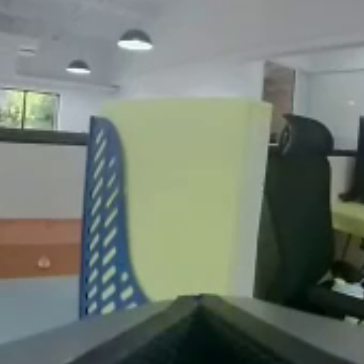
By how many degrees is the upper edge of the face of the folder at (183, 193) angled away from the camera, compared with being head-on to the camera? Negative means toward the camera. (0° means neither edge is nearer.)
-6
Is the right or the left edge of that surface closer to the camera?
Right
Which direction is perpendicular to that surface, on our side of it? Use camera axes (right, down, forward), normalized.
(-0.70, 0.04, -0.71)
